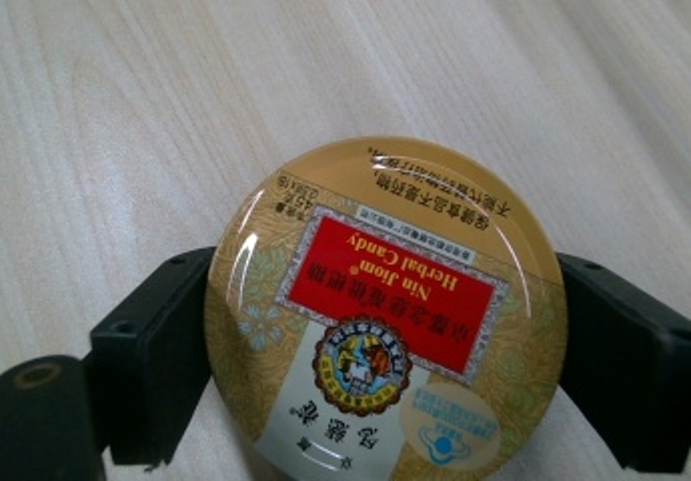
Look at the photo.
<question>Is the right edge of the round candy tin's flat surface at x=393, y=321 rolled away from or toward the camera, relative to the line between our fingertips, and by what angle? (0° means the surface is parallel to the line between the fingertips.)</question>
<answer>0 degrees</answer>
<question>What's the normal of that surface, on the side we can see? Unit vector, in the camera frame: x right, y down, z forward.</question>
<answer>x=0.03, y=-0.17, z=-0.99</answer>
